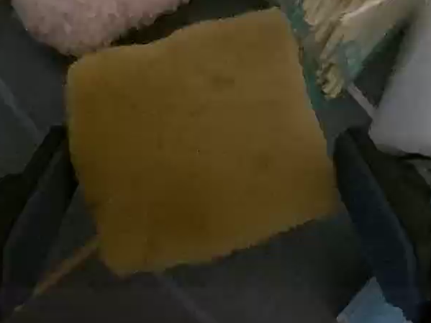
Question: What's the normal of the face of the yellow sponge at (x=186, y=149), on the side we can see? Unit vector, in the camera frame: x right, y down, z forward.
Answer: [0.08, 0.04, -1.00]

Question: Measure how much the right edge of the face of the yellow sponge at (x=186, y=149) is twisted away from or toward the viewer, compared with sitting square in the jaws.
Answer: Away by 3 degrees.

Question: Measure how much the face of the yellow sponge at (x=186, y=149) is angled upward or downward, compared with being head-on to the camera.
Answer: Down by 1 degree.

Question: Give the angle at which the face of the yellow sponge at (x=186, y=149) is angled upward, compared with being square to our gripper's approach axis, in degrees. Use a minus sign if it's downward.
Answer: 31

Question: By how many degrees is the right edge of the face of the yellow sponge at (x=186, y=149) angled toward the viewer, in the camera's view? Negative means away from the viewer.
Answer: -1

